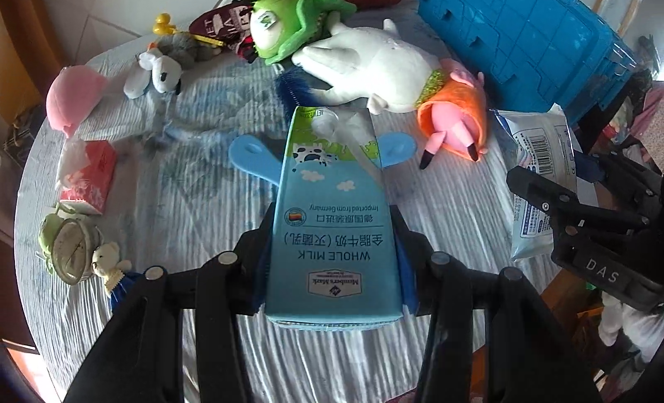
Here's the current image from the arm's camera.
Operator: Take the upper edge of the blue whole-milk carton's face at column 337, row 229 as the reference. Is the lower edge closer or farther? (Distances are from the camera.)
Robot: closer
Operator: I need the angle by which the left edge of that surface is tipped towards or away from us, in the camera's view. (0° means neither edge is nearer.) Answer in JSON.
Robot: {"direction": "towards", "degrees": 2}
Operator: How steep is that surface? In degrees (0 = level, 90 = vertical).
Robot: 11°
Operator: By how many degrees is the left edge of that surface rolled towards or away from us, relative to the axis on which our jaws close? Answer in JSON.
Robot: {"direction": "none", "degrees": 0}
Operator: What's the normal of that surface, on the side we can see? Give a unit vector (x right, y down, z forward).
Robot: [0.01, -0.54, -0.84]
